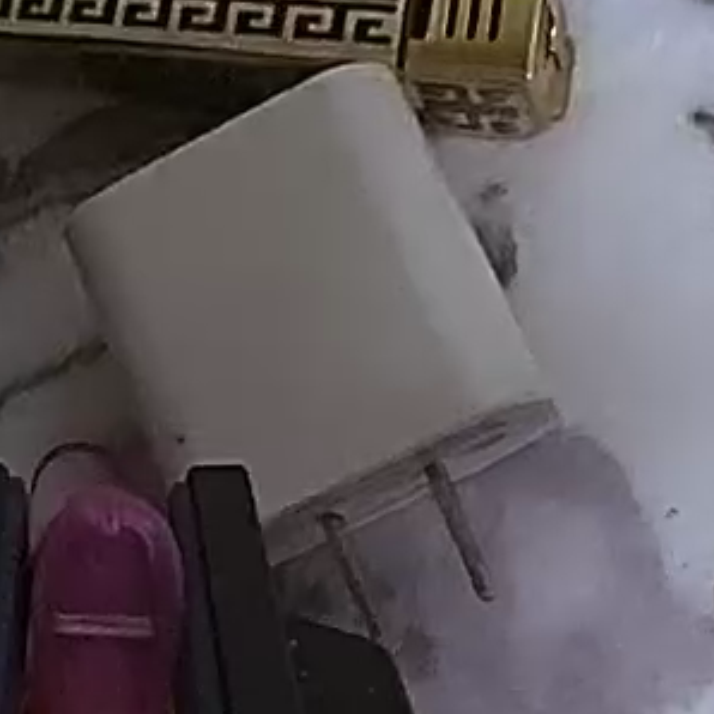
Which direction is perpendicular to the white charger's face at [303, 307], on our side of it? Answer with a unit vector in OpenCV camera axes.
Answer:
[-0.22, -0.21, -0.95]
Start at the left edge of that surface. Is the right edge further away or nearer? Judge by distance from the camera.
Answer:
Nearer.
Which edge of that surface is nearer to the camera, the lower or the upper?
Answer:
Lower.
